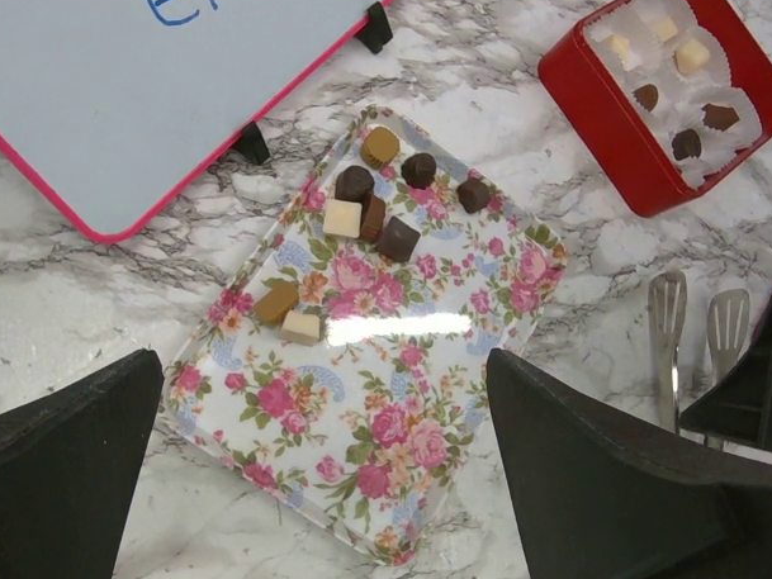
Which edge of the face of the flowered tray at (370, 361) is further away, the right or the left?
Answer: the right edge
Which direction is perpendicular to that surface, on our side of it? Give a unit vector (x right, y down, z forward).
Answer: [0.33, -0.19, -0.92]
